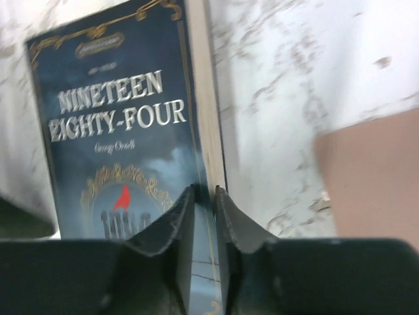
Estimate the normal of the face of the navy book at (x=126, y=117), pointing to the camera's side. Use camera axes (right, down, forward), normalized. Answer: [-0.36, 0.15, -0.92]
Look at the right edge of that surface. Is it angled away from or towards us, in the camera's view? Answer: towards
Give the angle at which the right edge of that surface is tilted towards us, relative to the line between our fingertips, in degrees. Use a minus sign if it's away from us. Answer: 22
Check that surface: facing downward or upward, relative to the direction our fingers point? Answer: up
